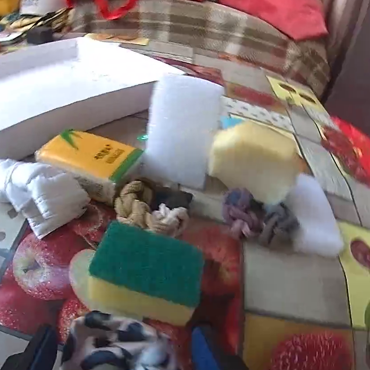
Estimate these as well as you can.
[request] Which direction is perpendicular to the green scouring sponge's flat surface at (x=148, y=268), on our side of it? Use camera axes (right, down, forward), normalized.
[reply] x=0.24, y=-0.69, z=-0.69
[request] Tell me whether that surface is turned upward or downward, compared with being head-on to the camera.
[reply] Upward
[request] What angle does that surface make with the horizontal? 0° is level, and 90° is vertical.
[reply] 3 degrees
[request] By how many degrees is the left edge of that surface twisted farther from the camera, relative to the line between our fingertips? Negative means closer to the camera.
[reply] -4
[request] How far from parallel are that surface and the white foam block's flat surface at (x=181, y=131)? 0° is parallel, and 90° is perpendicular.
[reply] 73 degrees
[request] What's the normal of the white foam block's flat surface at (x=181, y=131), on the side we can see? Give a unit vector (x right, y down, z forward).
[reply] x=-0.16, y=0.41, z=-0.90
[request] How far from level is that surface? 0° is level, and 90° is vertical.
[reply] 75 degrees
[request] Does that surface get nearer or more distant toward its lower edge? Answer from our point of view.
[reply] More distant
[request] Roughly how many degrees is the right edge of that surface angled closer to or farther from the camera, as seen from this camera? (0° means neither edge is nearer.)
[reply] Closer to the camera by 9 degrees
